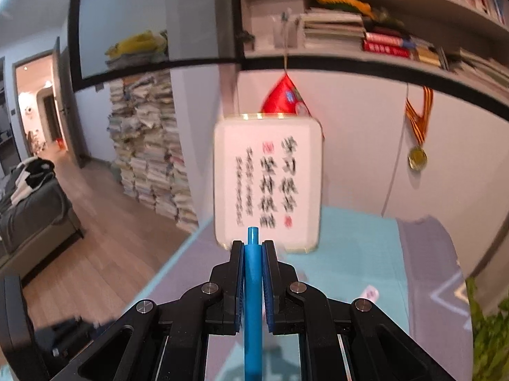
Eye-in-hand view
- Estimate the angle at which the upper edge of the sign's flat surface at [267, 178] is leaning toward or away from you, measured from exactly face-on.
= Toward me by 3°.
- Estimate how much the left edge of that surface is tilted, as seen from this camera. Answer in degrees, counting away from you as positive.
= 4
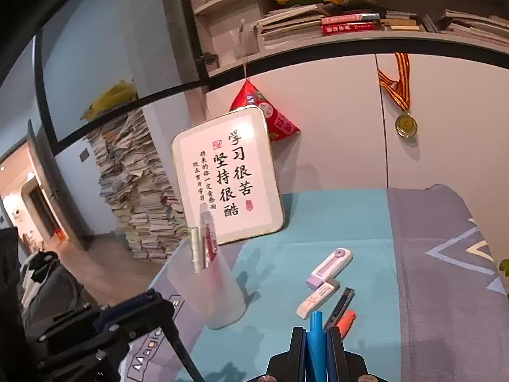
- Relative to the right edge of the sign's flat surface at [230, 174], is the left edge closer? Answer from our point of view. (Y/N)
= N
